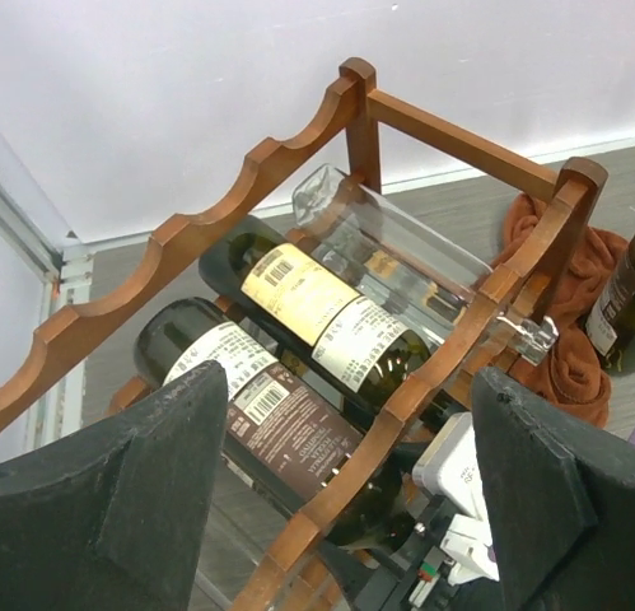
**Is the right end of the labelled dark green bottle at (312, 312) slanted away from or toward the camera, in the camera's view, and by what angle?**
22 deg toward

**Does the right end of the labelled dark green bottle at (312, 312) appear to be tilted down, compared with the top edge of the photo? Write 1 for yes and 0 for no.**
1

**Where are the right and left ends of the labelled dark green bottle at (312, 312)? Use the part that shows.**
(406, 387) and (217, 236)

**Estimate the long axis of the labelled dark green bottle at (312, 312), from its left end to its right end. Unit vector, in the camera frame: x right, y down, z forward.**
(0.73, 0.58, -0.36)

